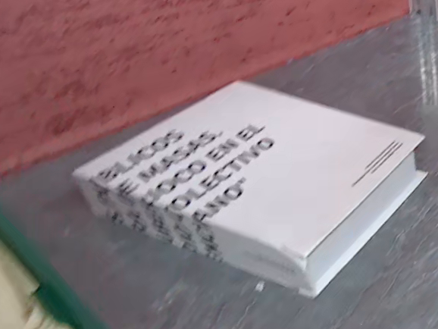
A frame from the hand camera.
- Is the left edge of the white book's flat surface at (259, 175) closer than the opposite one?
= no
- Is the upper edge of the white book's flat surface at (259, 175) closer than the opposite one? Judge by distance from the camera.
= no
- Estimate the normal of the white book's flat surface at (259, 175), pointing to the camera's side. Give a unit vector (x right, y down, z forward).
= x=-0.27, y=-0.79, z=-0.55
